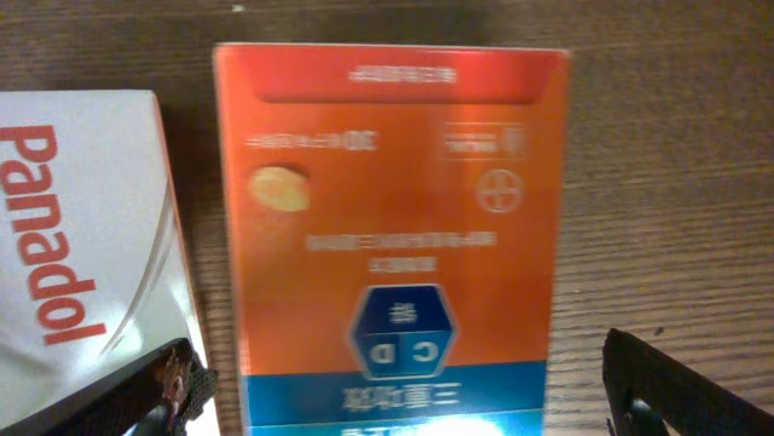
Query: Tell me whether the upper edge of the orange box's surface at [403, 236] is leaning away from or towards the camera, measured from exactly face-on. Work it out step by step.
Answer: Normal (right, down, forward): [0.09, 0.15, -0.98]
Result: Towards
